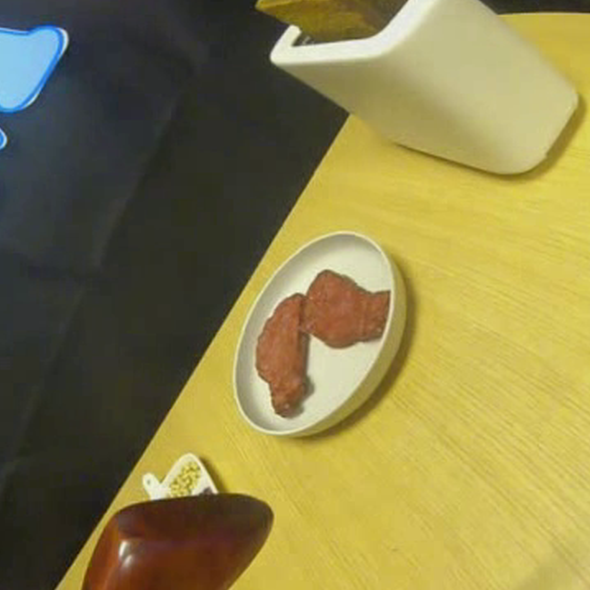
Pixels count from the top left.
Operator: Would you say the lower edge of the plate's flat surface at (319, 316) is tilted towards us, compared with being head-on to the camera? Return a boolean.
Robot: true
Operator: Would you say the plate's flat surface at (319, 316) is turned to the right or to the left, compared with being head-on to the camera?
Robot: to the left
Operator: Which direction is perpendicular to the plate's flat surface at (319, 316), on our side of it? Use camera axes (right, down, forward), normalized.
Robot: [-0.74, -0.41, -0.54]
